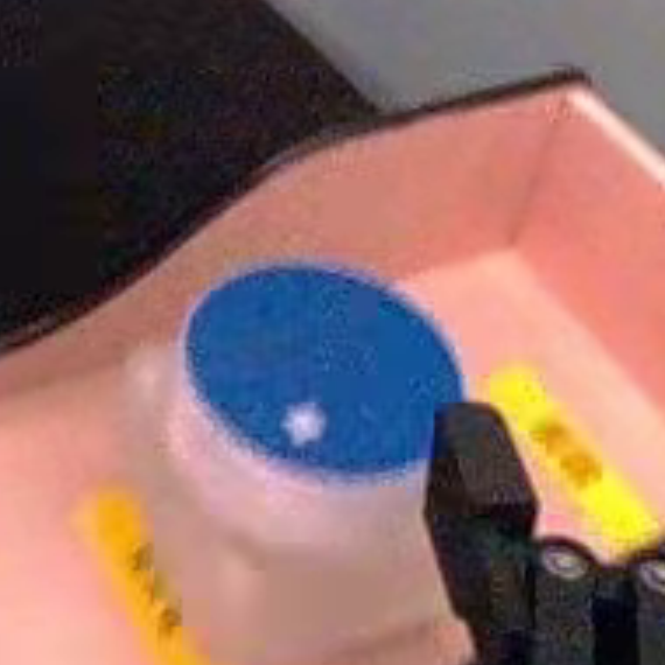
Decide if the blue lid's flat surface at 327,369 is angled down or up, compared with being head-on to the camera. up
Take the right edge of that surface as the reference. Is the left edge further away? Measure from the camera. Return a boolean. false
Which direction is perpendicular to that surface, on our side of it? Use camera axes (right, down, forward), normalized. (0.15, -0.69, -0.71)
